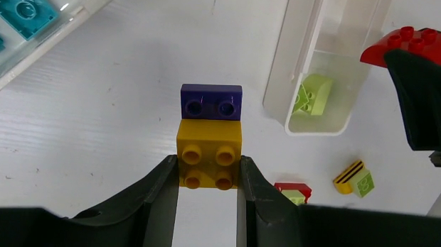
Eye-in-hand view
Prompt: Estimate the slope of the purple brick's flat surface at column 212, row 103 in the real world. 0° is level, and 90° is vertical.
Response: 25 deg

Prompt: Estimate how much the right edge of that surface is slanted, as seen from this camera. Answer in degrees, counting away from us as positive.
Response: -2

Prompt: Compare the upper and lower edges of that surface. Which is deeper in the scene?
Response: the lower edge

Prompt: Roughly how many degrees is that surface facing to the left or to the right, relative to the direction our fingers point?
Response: to the left by 1 deg

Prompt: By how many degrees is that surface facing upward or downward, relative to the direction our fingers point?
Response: upward by 27 deg

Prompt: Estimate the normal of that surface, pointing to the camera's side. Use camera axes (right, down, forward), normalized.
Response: [-0.01, 0.37, -0.93]

